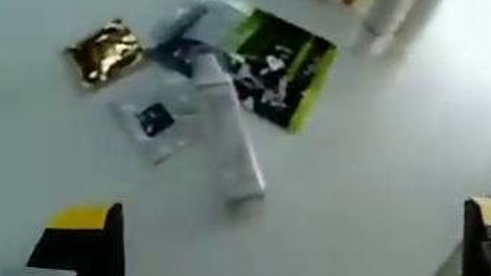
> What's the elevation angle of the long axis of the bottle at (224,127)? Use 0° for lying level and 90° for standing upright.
3°
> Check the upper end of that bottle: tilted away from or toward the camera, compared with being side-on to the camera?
away from the camera
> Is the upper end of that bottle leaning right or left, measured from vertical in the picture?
left
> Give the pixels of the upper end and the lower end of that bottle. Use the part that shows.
(204,54) and (246,200)
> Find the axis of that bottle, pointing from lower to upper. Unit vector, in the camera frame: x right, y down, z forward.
x=-0.28, y=-0.88, z=0.39
